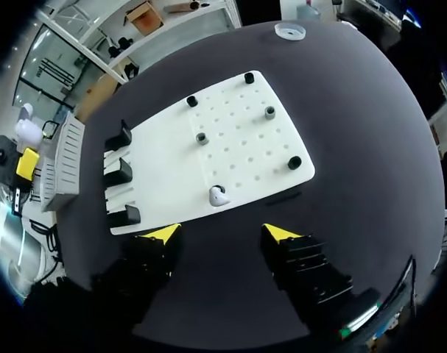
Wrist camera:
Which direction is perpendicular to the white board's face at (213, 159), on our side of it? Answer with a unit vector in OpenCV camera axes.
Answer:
[-0.25, -0.18, -0.95]
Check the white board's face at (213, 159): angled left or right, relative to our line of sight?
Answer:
left
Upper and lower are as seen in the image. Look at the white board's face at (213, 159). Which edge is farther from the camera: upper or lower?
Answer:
upper
